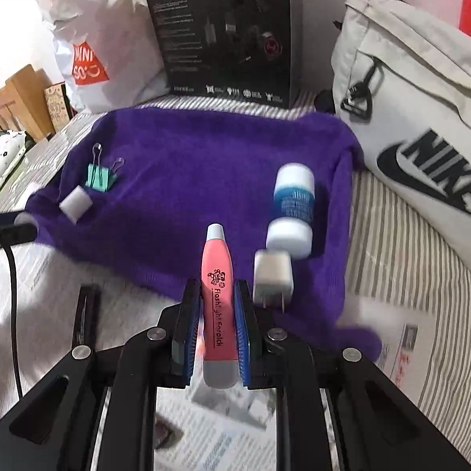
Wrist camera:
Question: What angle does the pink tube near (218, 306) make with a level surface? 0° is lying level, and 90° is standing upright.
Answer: 4°

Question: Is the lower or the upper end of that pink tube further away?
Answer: upper

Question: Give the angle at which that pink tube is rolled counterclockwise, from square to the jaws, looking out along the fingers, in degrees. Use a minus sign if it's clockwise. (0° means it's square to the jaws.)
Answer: 3

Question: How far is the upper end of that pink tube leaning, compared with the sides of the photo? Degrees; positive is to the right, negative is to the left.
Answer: -2

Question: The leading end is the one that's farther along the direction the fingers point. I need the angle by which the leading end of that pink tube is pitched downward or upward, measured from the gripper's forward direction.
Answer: 46° up

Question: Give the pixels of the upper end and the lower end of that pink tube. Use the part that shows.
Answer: (215, 224) and (222, 388)

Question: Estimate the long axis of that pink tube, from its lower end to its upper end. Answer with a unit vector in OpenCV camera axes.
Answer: x=-0.07, y=-0.89, z=0.45

